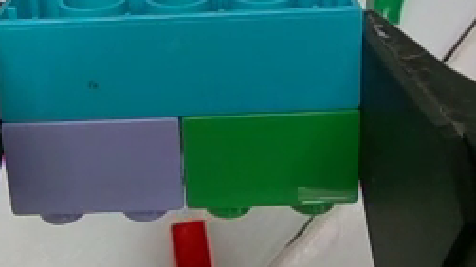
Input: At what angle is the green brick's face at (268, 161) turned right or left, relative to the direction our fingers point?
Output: right by 1°
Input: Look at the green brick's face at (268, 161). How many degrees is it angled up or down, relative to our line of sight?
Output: down by 36°
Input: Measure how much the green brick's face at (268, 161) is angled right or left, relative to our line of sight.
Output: right by 5°
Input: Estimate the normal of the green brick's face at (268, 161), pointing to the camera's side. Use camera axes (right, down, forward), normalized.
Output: (0.04, 0.56, -0.83)
